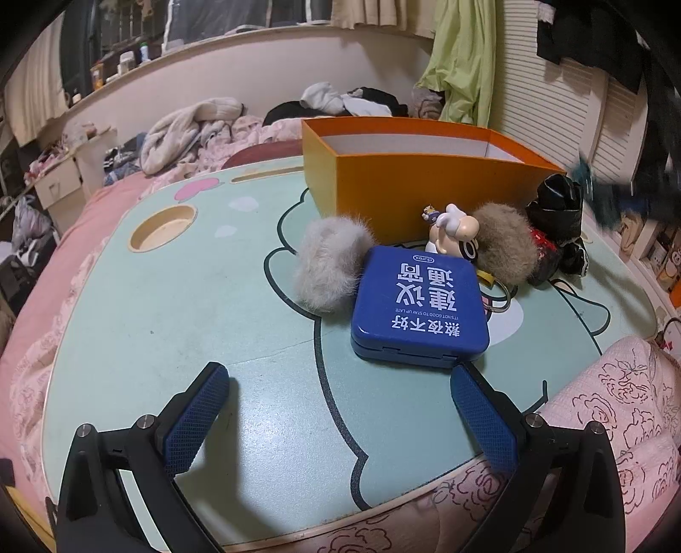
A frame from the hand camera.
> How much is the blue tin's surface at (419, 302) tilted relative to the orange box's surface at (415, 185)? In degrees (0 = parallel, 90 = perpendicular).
89°
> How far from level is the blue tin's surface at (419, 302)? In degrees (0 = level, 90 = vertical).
2°
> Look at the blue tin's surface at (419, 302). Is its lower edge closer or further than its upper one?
Closer
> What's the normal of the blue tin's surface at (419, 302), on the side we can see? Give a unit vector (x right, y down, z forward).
x=0.00, y=-0.69, z=-0.73
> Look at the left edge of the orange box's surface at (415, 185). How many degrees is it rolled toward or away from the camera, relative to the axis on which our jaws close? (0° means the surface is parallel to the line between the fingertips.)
14° toward
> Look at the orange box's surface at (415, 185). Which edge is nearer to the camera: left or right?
Left
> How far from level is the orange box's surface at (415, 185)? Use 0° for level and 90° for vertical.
89°
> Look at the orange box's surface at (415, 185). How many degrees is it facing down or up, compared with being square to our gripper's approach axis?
32° down
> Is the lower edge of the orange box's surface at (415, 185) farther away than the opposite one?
Yes
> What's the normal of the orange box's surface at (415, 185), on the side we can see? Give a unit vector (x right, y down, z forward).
x=0.24, y=0.69, z=-0.68
